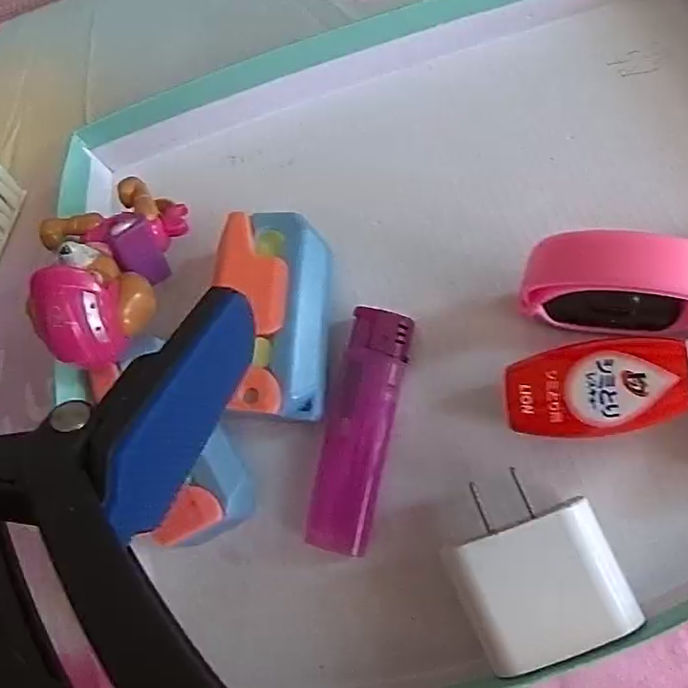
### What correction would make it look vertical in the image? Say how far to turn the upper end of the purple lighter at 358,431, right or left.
turn it 12° left

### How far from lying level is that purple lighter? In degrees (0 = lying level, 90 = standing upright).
3°

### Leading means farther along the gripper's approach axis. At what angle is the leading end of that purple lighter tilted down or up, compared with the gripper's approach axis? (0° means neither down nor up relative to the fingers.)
42° up

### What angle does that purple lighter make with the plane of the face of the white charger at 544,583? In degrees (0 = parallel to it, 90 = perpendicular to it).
2°

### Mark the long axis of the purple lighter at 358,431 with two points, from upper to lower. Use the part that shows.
385,309 and 333,553

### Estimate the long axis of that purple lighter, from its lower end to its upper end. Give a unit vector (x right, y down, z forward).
(0.25, -0.96, 0.15)

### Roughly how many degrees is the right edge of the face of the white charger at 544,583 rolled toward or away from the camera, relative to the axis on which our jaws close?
2° toward

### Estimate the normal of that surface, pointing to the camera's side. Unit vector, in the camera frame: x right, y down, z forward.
(-0.26, -0.25, -0.93)

